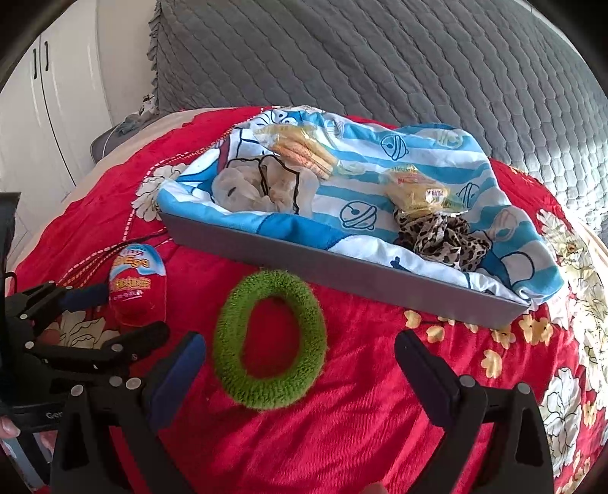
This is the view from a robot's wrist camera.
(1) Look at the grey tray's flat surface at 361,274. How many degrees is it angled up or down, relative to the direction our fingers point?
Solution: down by 36°
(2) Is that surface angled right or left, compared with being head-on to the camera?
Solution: left
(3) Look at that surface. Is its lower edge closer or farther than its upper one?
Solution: farther
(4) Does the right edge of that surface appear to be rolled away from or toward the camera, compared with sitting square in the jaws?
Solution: toward
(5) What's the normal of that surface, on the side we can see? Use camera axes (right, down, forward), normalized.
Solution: [-0.32, 0.68, -0.66]
